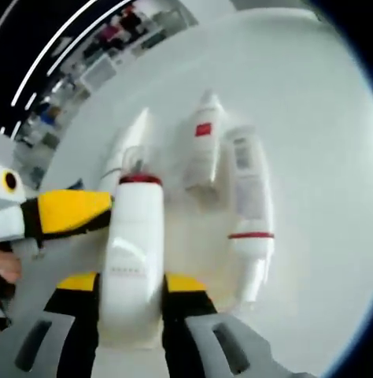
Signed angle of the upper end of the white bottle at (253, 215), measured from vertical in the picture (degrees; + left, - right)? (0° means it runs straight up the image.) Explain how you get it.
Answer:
Ends: upper (238, 127); lower (245, 303)
Result: 2
